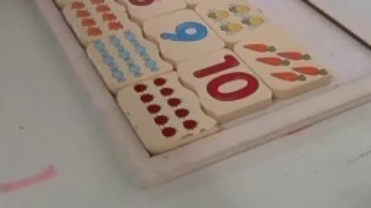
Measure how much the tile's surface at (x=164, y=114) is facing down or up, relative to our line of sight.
up by 45°

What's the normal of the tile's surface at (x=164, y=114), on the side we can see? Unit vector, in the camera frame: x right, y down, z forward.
[-0.04, -0.72, -0.69]

